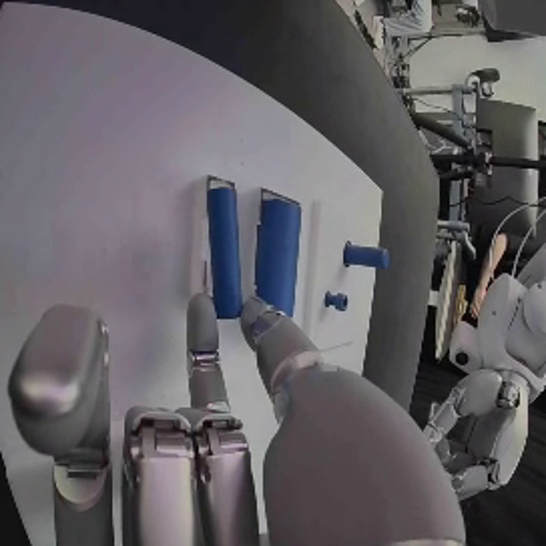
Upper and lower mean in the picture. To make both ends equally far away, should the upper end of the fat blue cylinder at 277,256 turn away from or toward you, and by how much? turn it 2° away from me
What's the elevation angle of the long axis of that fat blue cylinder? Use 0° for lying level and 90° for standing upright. 2°
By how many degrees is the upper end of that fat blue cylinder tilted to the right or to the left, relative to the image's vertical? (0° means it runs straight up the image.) 2° right
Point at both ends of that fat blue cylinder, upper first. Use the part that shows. 280,197 and 275,313
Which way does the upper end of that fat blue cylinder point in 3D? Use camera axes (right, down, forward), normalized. x=0.05, y=-1.00, z=-0.08
